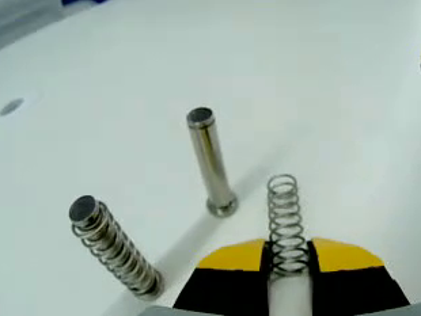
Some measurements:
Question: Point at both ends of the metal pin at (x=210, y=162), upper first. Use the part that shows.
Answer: (x=196, y=107) and (x=226, y=216)

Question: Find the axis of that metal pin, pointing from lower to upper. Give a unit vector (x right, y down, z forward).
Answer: (-0.19, -0.72, -0.67)

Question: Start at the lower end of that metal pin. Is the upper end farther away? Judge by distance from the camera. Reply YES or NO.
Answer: NO

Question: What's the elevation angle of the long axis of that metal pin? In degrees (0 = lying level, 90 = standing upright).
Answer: 89°

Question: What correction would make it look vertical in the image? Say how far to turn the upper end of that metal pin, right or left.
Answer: turn it 15° right

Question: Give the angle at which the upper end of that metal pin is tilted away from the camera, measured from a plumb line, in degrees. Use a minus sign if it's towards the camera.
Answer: -1

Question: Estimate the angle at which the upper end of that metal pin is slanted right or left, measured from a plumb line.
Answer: 1° left

